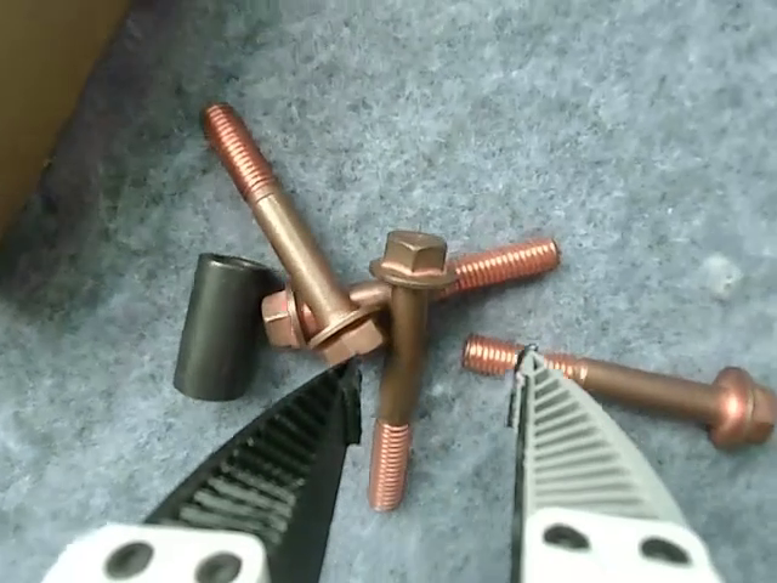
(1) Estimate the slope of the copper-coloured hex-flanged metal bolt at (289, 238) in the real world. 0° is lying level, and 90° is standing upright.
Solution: 15°.
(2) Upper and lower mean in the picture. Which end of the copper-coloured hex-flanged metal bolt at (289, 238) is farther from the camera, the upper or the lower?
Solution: Upper.
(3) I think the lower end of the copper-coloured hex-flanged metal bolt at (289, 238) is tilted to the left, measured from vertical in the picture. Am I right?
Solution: No.
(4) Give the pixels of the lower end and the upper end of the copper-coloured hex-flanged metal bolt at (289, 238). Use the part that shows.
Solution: (360, 357) and (210, 106)
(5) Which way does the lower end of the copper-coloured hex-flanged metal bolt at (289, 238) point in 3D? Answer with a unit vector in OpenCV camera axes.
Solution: [0.52, 0.83, -0.21]
